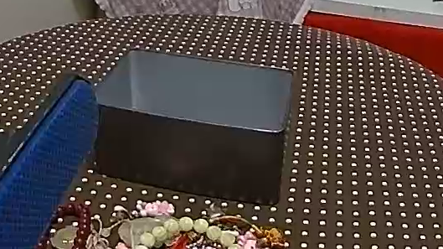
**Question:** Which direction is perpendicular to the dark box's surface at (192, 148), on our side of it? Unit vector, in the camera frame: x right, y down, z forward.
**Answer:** [-0.19, 0.54, -0.82]

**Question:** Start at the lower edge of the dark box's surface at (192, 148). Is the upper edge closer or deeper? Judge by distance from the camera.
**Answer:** closer

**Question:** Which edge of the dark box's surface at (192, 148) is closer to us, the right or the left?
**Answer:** right

